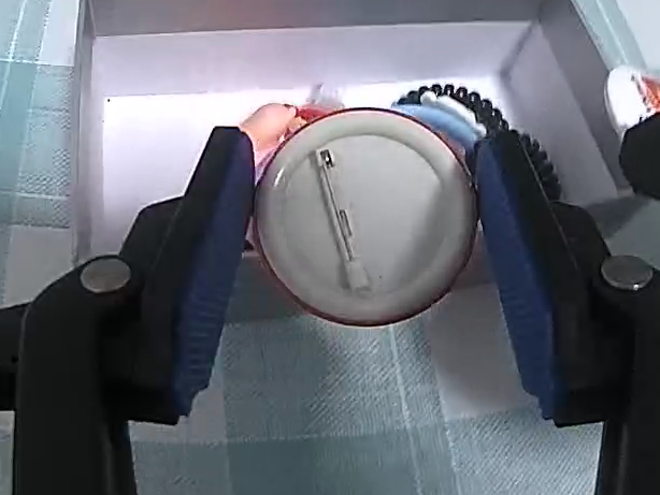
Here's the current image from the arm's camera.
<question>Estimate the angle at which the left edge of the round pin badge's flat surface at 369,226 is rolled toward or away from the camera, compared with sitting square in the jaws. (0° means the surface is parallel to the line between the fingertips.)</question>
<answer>0 degrees</answer>
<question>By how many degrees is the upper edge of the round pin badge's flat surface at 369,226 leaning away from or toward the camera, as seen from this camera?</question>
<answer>6 degrees away</answer>
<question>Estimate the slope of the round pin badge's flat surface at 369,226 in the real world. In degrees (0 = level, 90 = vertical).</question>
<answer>21 degrees</answer>
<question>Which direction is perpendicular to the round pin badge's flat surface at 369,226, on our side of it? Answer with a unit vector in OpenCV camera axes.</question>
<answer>x=-0.02, y=-0.07, z=-1.00</answer>
